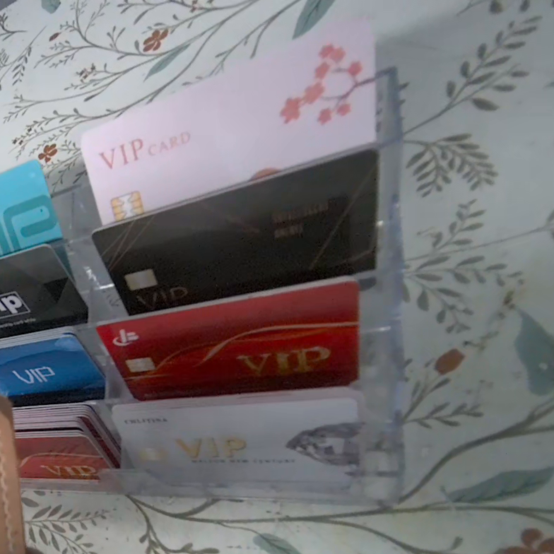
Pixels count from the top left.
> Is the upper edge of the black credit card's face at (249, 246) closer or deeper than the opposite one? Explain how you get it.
Normal (right, down, forward): x=0.04, y=0.70, z=-0.71
Result: Closer.
